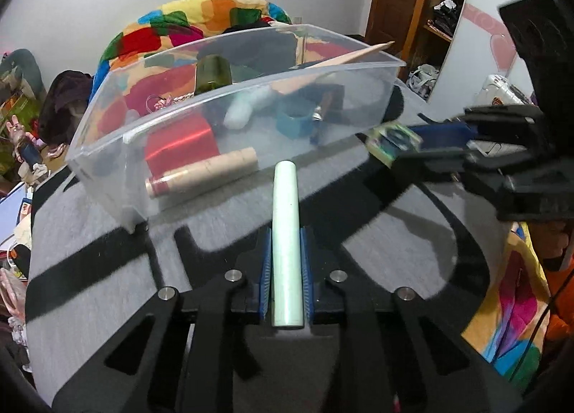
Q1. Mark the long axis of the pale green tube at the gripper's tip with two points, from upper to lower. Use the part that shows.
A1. 284,161 and 288,327

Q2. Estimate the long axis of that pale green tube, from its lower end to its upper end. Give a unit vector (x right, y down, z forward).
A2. [-0.02, -0.77, 0.64]

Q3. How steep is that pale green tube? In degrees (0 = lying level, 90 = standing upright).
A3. 6°

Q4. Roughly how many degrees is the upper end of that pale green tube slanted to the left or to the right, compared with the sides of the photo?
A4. 1° to the left

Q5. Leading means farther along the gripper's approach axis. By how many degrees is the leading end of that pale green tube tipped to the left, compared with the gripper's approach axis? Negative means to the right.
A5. 1

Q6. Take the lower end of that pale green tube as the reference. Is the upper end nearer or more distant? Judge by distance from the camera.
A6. more distant

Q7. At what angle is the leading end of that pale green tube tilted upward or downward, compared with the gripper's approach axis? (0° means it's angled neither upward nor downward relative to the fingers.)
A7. 28° upward

